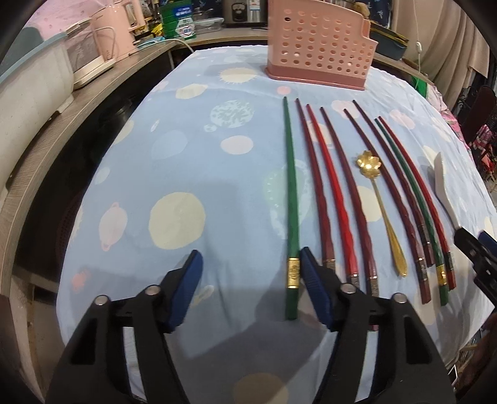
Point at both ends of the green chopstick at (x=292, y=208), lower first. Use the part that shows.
(x=290, y=319) and (x=284, y=97)
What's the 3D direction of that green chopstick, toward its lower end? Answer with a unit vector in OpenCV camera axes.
x=-0.09, y=0.86, z=-0.50
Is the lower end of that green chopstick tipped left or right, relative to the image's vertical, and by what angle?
right by 2°
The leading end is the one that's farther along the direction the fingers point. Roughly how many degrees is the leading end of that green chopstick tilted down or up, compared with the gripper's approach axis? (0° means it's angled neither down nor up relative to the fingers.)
up by 44°
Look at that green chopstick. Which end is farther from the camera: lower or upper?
upper
